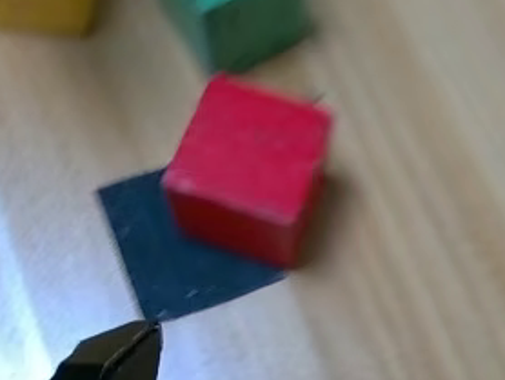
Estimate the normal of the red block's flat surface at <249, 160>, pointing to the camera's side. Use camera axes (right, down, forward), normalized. x=-0.04, y=-0.43, z=-0.90
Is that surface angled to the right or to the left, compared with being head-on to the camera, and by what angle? 3 degrees left
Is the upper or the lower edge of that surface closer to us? lower
